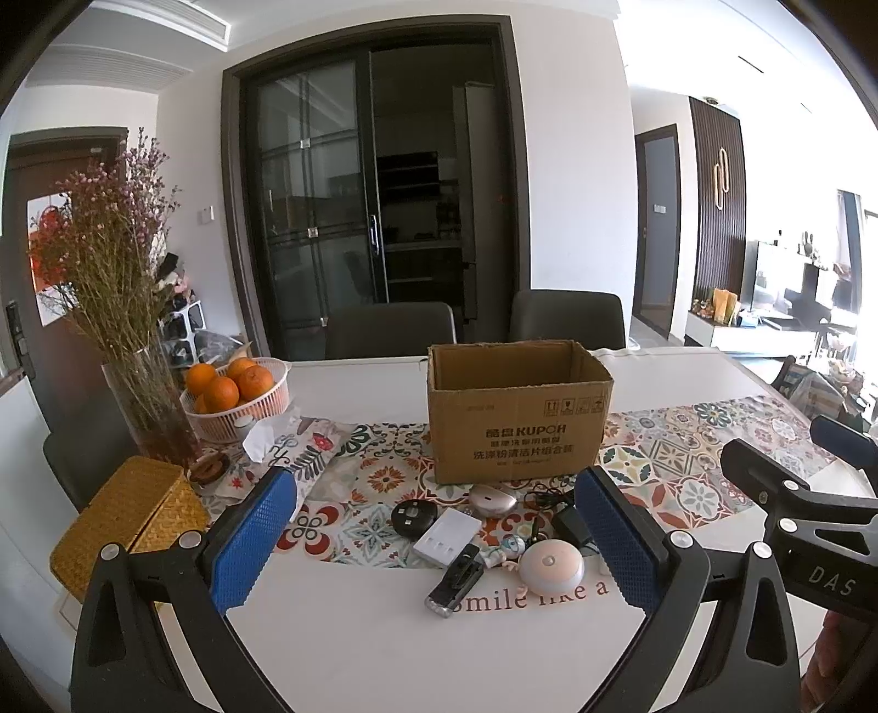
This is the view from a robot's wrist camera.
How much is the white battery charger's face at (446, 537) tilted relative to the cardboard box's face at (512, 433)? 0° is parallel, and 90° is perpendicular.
88 degrees
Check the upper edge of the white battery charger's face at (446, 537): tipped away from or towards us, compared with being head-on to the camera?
away
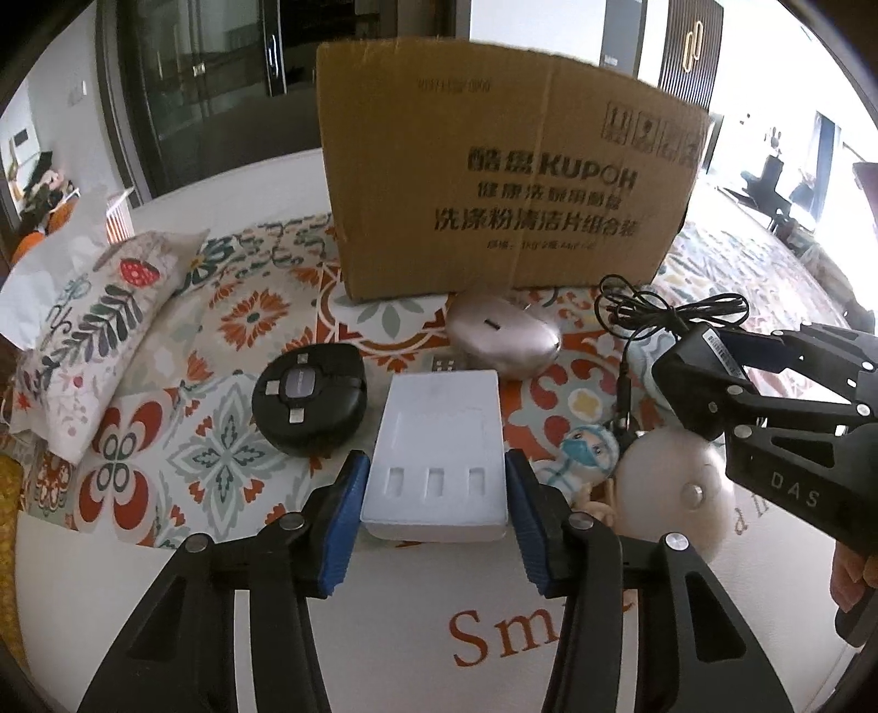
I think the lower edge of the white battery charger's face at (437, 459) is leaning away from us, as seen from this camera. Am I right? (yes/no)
no
